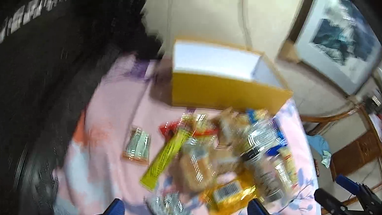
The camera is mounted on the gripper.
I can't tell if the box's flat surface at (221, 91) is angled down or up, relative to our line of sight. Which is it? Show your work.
Normal (right, down, forward): x=0.04, y=0.73, z=-0.69
Result: down
